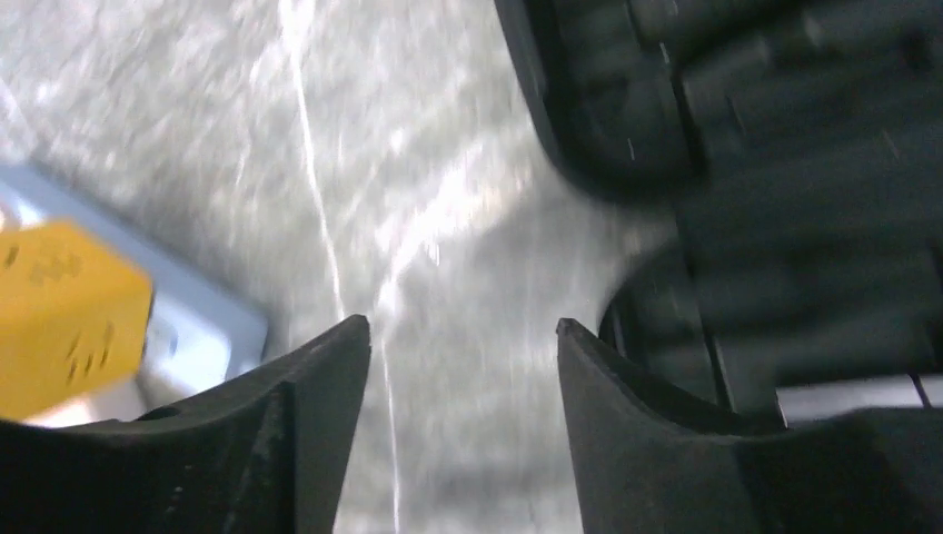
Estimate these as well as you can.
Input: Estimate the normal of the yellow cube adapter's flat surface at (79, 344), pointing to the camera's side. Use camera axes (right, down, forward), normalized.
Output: [0.86, 0.48, -0.20]
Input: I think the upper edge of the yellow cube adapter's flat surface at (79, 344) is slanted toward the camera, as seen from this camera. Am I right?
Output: yes
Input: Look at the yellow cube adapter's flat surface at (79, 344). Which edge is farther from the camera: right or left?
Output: right
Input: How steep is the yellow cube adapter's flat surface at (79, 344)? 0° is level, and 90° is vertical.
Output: 88°
